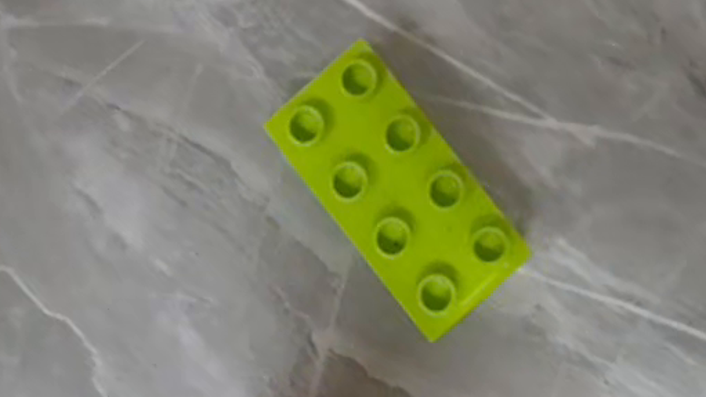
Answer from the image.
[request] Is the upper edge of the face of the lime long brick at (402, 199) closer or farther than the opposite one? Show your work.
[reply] Normal (right, down, forward): (-0.02, -0.15, -0.99)
Result: farther
